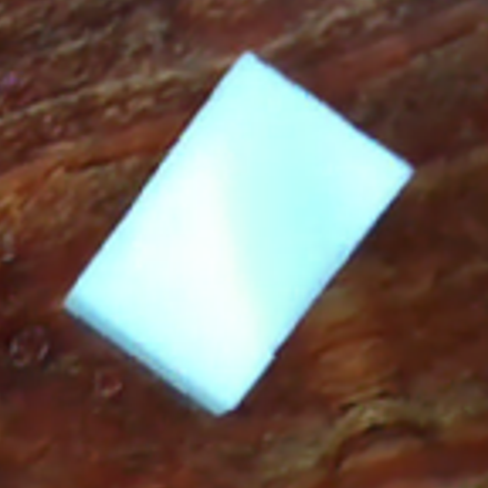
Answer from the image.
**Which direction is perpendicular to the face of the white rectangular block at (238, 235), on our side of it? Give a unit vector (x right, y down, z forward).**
x=0.18, y=-0.14, z=-0.97

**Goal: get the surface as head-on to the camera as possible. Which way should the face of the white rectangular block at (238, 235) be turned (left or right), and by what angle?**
Turn it left by 10°

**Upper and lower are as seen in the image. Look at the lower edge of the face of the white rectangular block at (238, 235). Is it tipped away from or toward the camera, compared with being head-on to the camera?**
Toward

